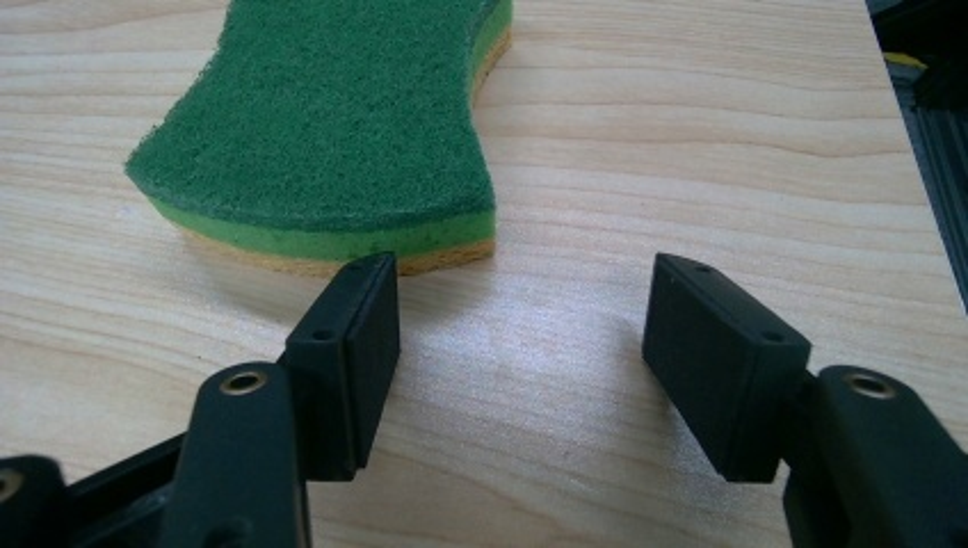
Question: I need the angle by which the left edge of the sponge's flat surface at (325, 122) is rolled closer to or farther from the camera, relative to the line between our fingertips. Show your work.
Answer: Normal (right, down, forward): [0.01, -0.46, -0.89]
Line between the fingertips: [1.00, 0.01, 0.01]
Result: 0°

